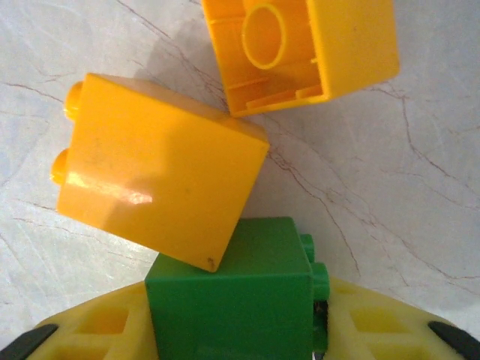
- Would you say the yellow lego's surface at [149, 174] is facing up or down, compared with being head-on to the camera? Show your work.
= Normal (right, down, forward): x=-0.04, y=0.23, z=-0.97
Result: down
